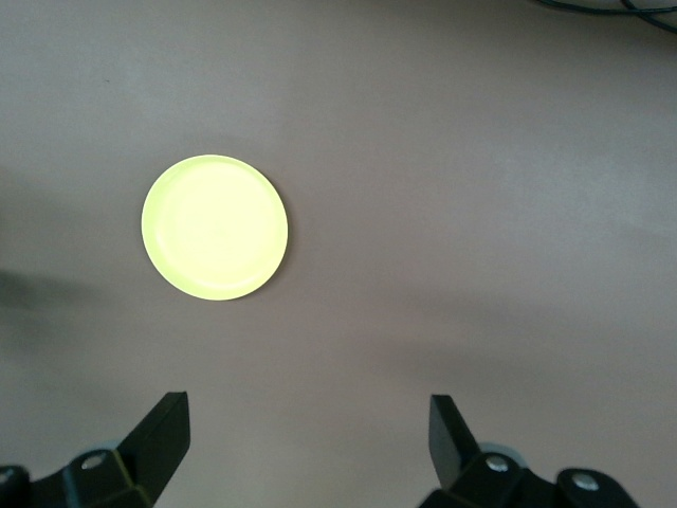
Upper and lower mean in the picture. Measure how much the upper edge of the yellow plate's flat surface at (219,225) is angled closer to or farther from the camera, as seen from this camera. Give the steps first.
Normal (right, down, forward): (0.00, 0.15, -0.99)
Result: closer by 5 deg
